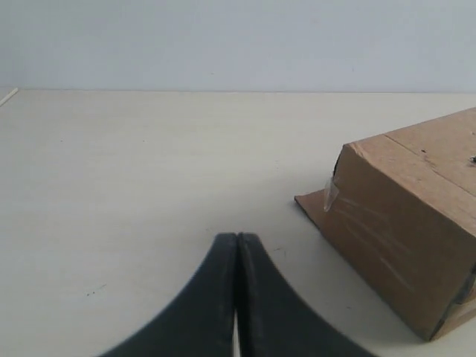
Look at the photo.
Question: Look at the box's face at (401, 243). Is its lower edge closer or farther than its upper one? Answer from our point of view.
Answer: farther

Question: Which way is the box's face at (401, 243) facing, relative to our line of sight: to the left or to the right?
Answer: left

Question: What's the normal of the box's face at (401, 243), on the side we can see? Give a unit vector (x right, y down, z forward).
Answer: [-0.90, 0.21, -0.39]

